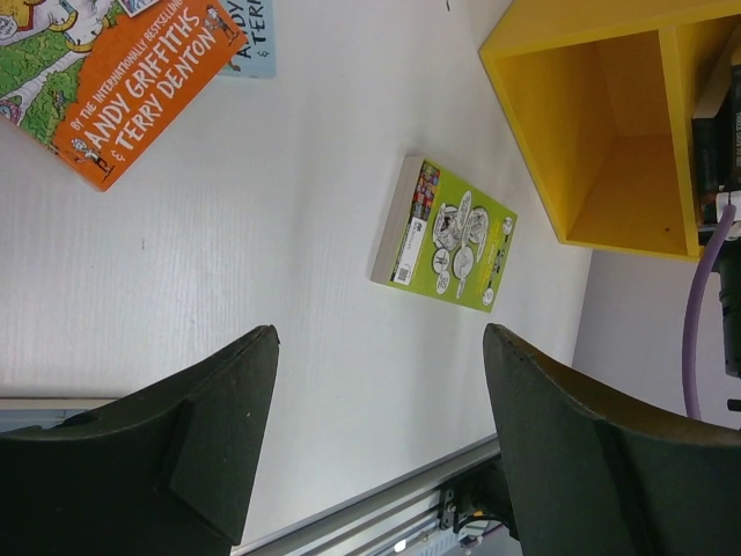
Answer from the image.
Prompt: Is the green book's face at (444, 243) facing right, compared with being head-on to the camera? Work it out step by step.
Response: Normal (right, down, forward): (0.66, 0.20, -0.72)
Result: yep

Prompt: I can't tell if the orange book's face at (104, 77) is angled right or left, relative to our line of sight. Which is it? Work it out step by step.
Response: Normal (right, down, forward): (0.65, 0.18, -0.74)
Result: right

